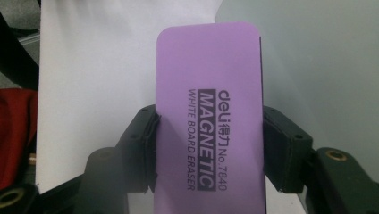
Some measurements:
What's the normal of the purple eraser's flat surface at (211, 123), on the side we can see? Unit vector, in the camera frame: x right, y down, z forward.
x=-0.17, y=-0.06, z=-0.98
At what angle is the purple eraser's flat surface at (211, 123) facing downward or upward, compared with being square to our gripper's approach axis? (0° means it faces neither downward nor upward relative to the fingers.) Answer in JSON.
{"direction": "up", "degrees": 21}
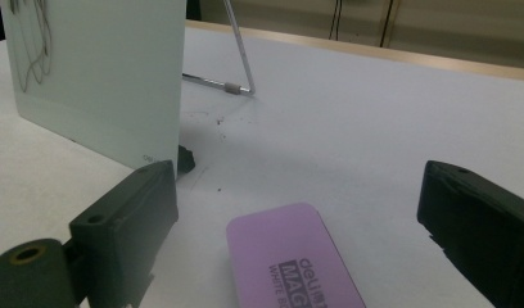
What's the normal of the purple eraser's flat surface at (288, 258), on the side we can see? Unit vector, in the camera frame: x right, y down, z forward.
x=-0.06, y=-0.76, z=-0.64
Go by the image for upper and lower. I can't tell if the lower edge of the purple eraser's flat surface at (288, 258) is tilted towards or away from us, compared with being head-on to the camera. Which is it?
Towards.
